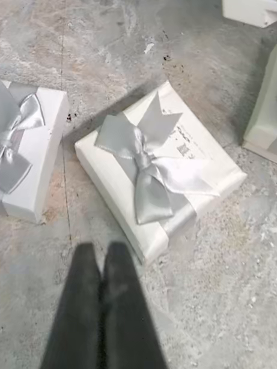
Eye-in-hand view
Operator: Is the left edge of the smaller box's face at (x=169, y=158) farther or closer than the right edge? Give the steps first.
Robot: Normal (right, down, forward): (0.12, -0.38, -0.92)
Result: closer
